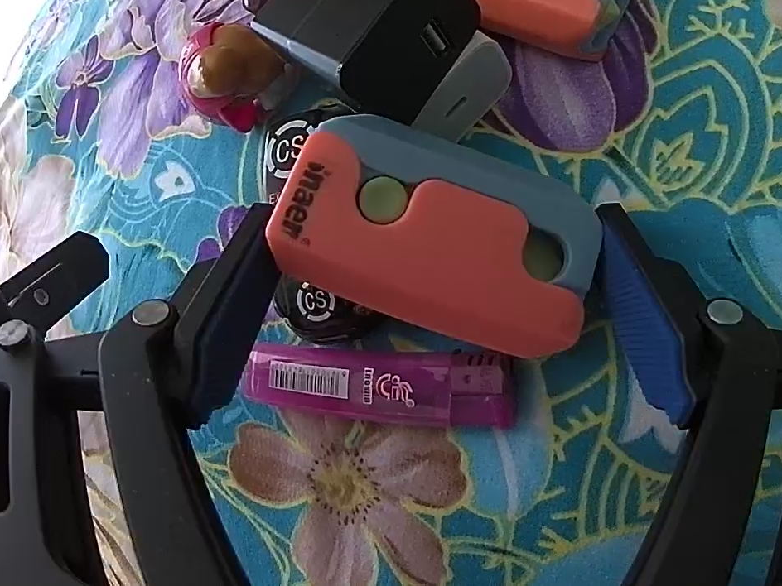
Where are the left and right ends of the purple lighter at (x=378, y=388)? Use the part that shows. (x=241, y=369) and (x=516, y=392)
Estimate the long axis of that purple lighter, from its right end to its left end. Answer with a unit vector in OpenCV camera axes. x=-0.90, y=0.02, z=0.44
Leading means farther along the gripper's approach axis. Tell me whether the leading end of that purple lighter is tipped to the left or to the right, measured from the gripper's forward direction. Left.
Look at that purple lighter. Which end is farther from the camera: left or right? Left.
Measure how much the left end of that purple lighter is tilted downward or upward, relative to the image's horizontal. 5° up.
